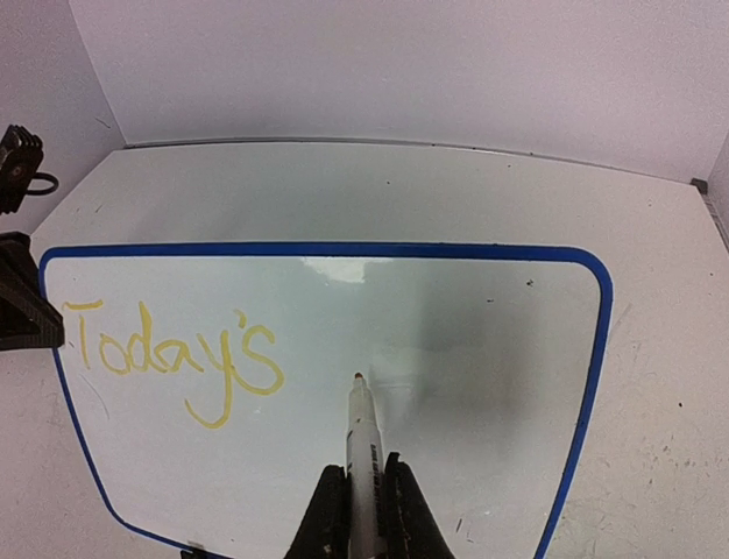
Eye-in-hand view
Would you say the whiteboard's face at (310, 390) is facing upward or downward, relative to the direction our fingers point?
upward
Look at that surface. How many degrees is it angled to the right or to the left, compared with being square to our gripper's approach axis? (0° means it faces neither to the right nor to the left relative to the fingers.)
7 deg to the left
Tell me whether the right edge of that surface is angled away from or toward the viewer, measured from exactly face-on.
toward the viewer
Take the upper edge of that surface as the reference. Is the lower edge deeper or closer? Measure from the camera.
deeper
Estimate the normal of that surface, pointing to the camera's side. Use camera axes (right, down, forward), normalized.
x=-0.11, y=0.23, z=-0.97
